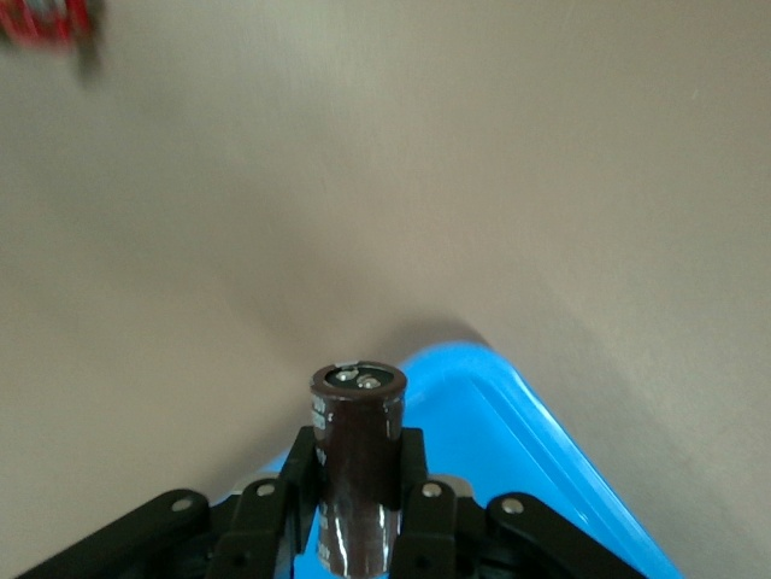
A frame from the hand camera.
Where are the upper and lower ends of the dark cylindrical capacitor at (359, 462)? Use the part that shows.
(359, 362) and (359, 578)

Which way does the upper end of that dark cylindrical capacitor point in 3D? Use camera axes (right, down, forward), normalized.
x=0.01, y=-0.99, z=-0.14

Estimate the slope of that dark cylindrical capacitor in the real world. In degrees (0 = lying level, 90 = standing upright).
3°.

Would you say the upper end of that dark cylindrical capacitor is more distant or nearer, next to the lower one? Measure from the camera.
Nearer.

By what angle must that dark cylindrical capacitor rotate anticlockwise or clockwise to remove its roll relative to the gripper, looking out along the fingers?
Turn it 2° anticlockwise.

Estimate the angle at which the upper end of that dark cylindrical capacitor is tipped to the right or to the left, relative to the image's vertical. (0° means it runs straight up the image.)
0°.

